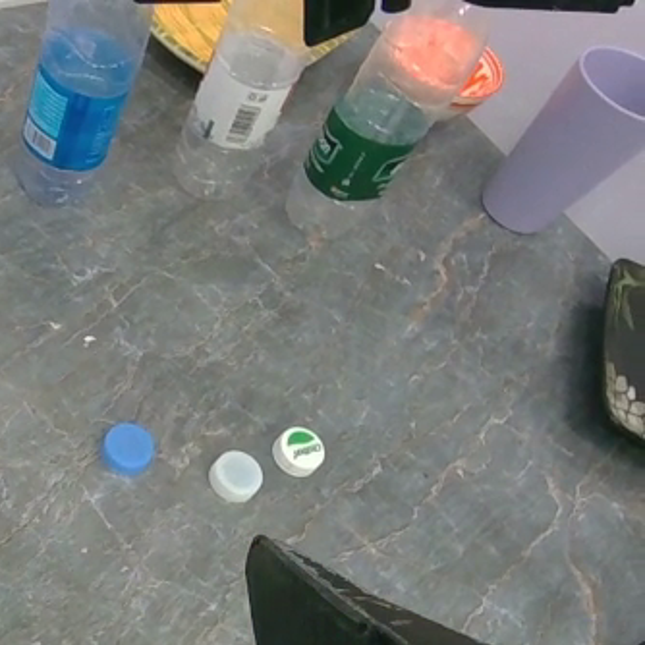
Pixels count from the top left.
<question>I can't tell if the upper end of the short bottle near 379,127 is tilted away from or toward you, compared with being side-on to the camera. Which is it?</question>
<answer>Toward me</answer>
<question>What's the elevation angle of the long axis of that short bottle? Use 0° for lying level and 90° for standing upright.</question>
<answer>86 degrees</answer>
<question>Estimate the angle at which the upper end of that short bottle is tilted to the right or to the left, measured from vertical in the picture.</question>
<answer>To the right by 35 degrees</answer>
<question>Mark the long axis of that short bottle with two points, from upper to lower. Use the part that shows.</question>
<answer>465,2 and 306,232</answer>
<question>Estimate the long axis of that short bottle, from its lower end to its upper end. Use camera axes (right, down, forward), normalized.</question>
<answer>[0.48, -0.62, -0.61]</answer>
